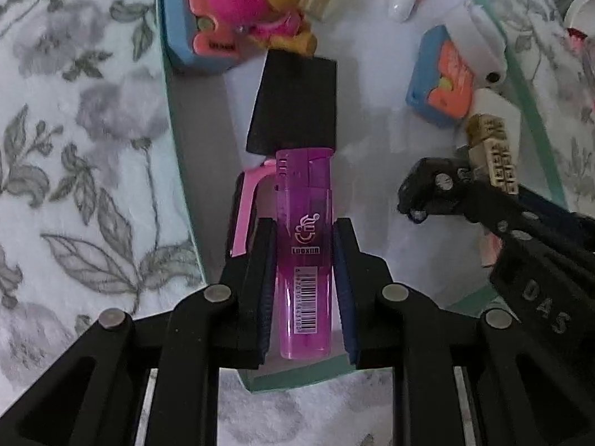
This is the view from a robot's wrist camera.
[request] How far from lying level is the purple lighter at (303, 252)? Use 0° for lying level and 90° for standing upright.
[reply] 9 degrees
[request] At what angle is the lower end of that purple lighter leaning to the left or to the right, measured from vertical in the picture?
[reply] to the right by 1 degree
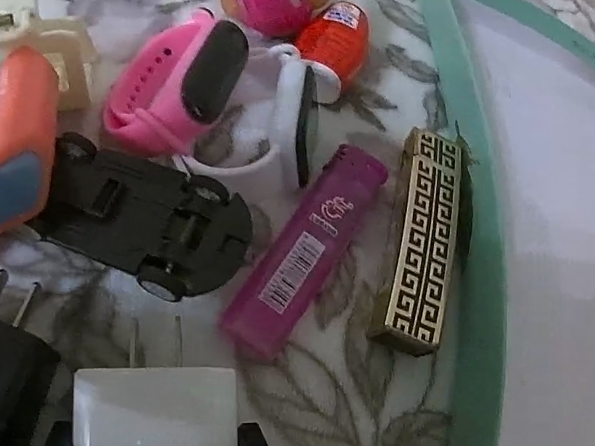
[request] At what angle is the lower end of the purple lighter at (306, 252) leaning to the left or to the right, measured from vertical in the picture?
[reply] to the left by 32 degrees
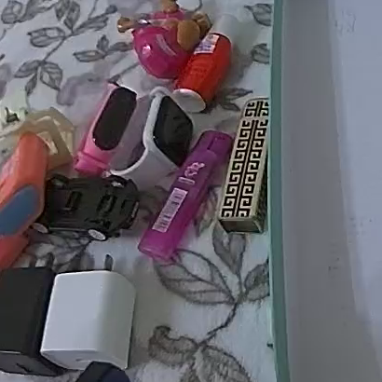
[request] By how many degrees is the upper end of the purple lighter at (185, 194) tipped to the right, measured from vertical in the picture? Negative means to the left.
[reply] 28
